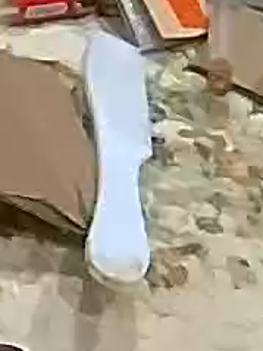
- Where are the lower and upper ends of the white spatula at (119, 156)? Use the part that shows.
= (118, 284) and (114, 28)
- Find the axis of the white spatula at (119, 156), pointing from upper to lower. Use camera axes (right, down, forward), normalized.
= x=0.02, y=0.44, z=-0.90
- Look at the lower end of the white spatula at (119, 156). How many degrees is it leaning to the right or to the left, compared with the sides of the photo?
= to the right by 1 deg
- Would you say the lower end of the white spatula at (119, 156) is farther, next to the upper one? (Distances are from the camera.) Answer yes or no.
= no
